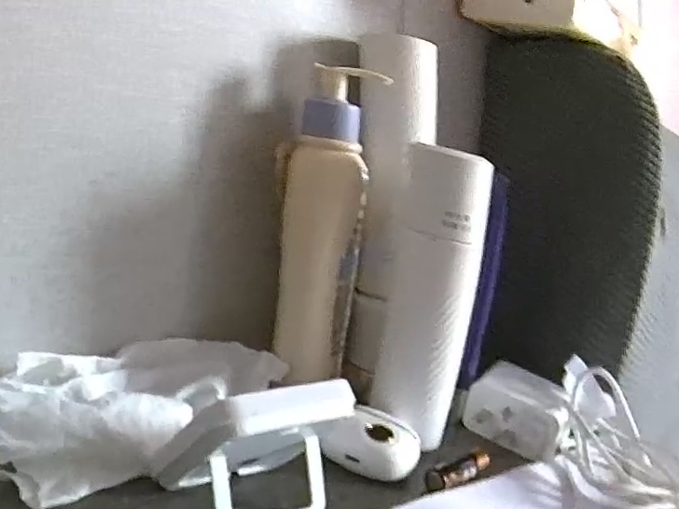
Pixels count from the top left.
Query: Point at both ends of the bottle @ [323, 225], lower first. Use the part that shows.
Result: [304, 387] and [332, 64]
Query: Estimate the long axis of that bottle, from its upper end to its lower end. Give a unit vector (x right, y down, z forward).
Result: x=-0.14, y=0.99, z=0.00
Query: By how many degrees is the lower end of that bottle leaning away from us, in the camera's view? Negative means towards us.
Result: -2
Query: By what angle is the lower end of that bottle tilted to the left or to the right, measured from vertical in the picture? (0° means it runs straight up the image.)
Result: 5 deg left.
